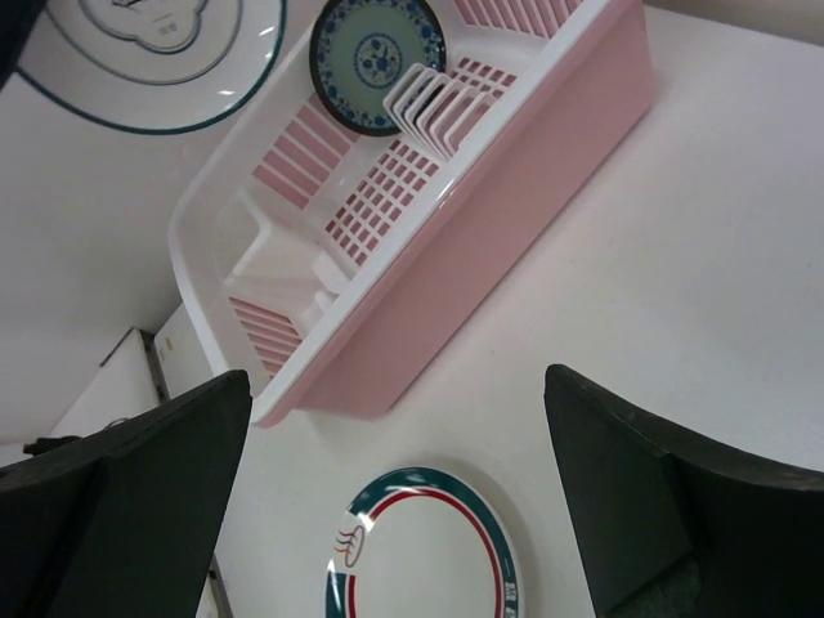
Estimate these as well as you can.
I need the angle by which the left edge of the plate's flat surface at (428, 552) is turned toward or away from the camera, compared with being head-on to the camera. 33 degrees away.
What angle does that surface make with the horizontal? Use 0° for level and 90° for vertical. 3 degrees.
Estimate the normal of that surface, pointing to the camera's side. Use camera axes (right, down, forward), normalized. (-0.58, -0.32, -0.75)
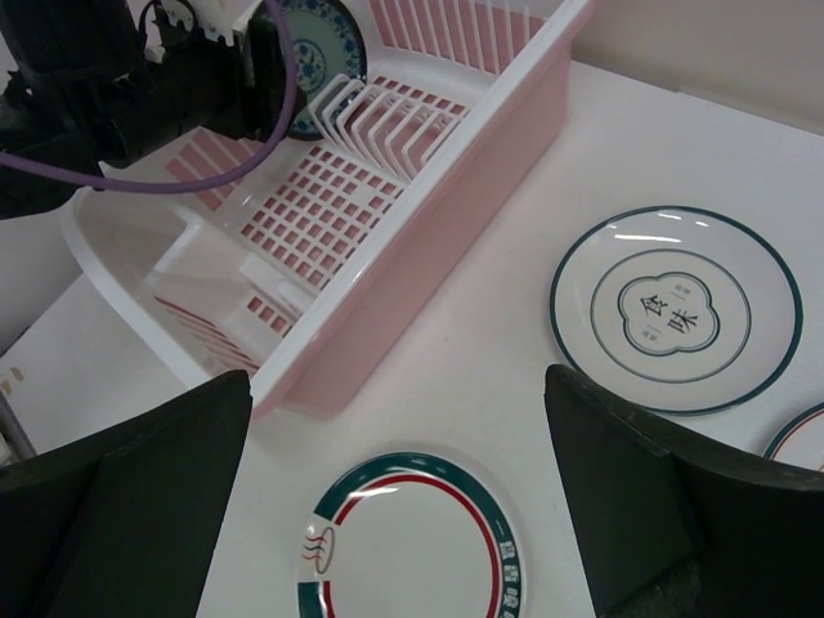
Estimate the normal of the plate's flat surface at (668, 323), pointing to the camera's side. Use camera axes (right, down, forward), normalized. (-0.31, -0.40, -0.86)
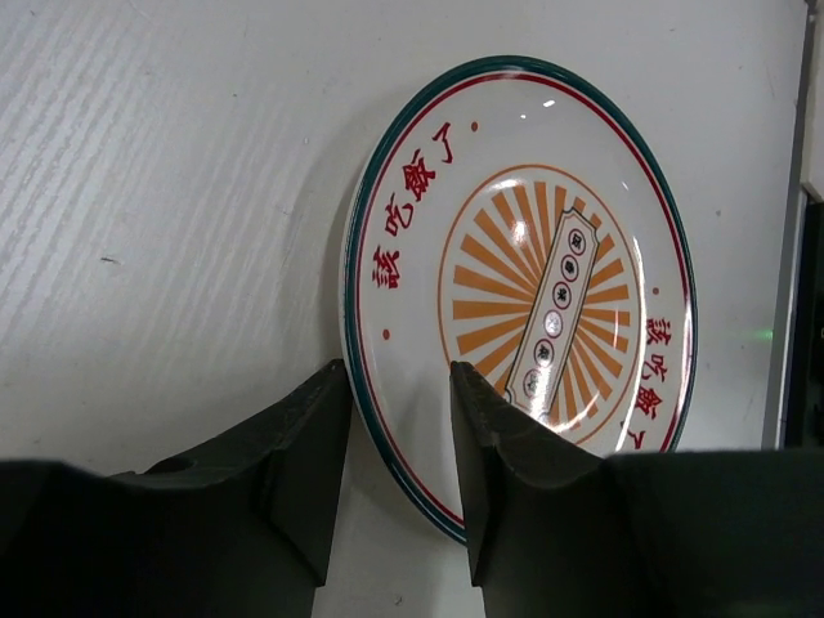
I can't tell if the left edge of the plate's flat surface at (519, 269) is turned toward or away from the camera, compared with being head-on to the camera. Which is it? Toward.
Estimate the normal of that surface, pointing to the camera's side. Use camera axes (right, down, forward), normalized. (0.50, -0.03, -0.86)
